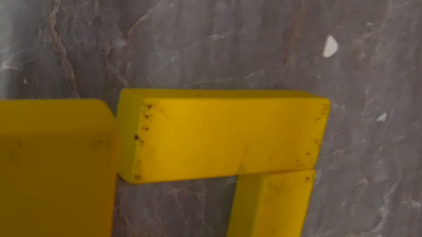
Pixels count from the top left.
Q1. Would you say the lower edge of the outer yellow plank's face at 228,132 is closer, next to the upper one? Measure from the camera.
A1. No

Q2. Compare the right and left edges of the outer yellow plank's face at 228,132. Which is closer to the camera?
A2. Left

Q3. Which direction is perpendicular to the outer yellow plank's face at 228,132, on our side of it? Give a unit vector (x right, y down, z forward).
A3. x=0.67, y=0.29, z=-0.68

